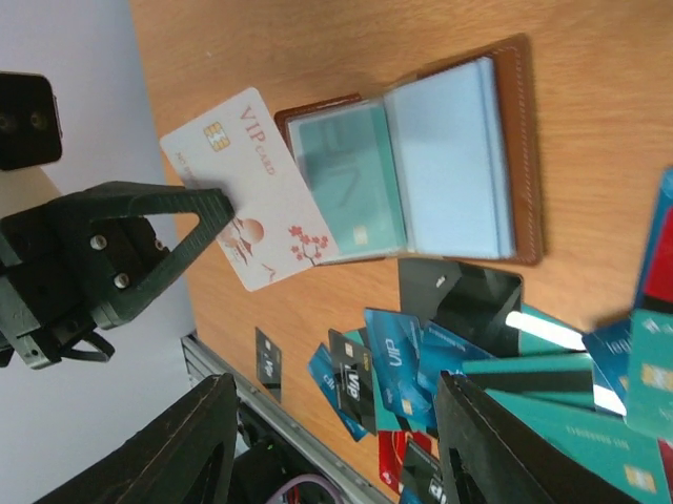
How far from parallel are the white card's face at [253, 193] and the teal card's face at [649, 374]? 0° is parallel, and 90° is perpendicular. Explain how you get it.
Normal (right, down, forward): x=-0.13, y=0.35, z=-0.93
Other normal: x=-0.78, y=0.19, z=-0.59
Result: 44°
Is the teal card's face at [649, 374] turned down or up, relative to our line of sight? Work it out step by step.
Normal (right, down, forward): x=-0.78, y=0.19, z=-0.59
Result: Down
